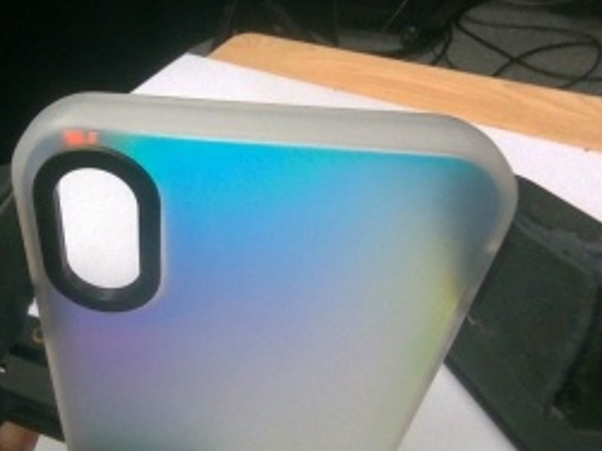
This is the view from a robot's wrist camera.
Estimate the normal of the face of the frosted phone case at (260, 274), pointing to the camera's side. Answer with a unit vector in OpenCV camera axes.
(0.13, 0.58, -0.80)
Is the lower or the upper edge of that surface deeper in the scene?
Lower
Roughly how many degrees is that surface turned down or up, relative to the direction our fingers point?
Down by 11°
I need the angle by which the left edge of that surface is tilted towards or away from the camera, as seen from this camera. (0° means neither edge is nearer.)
Towards by 5°
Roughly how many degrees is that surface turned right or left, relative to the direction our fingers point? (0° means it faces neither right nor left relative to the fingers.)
Left by 3°
